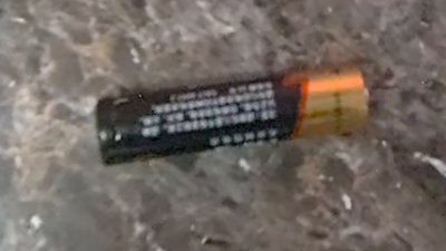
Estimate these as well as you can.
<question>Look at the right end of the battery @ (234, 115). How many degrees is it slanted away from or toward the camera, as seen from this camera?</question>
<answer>away from the camera by 4°</answer>
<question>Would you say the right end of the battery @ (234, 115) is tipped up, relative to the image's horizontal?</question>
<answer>yes</answer>
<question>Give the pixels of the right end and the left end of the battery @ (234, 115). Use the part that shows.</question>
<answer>(368, 94) and (97, 136)</answer>
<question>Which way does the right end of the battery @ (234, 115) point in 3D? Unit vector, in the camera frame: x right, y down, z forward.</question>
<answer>(0.99, -0.14, 0.05)</answer>
